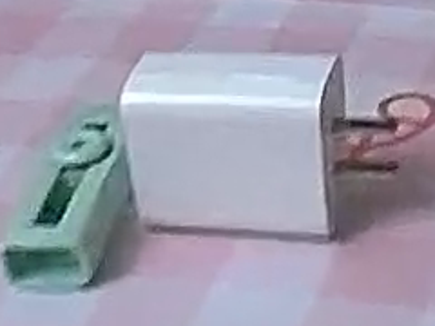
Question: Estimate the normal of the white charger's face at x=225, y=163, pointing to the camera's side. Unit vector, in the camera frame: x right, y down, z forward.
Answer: (-0.29, 0.52, -0.80)

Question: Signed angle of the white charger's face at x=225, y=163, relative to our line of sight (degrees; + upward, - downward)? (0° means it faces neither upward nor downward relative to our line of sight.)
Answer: -33

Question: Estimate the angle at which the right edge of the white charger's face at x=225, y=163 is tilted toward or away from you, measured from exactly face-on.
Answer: Toward me by 20 degrees

